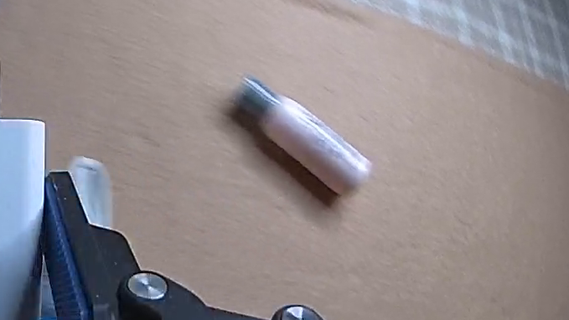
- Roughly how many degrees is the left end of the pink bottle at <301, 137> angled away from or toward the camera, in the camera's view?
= toward the camera by 4°
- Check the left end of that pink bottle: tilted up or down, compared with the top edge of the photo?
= up
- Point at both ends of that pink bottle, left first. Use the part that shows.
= <237, 89> and <363, 186>
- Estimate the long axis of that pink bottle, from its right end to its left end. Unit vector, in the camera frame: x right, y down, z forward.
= x=-0.80, y=-0.60, z=-0.06
